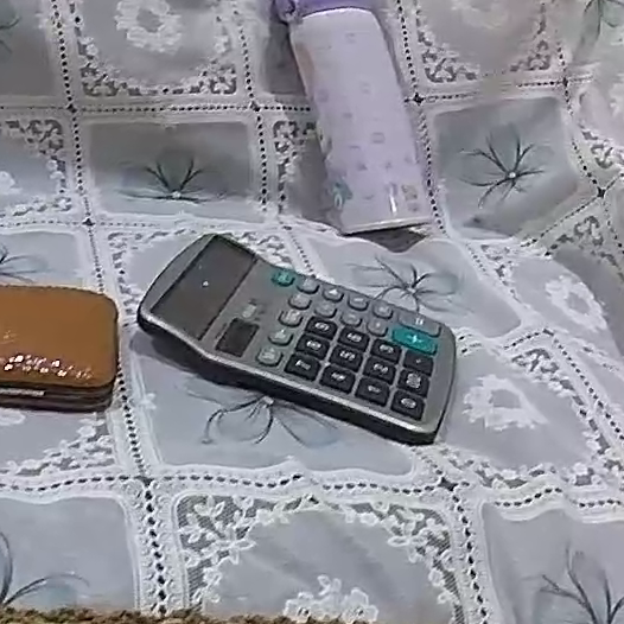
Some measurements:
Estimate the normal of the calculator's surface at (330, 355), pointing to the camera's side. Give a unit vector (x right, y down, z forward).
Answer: x=0.23, y=-0.85, z=-0.47
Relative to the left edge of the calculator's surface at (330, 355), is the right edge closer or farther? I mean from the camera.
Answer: Farther.
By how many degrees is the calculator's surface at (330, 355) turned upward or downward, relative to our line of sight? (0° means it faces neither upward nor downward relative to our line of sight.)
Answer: 59° upward.
